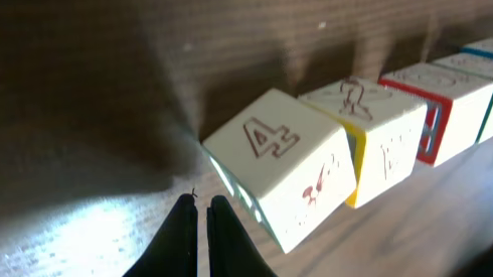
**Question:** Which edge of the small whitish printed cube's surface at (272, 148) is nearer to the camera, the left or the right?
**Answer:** The right edge

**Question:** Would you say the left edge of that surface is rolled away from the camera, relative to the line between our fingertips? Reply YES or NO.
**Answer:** YES

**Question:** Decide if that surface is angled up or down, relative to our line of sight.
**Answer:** Up

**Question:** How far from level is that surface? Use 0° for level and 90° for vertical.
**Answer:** 86 degrees

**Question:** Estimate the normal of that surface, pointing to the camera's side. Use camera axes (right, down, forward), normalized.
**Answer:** [-0.23, -0.65, -0.72]

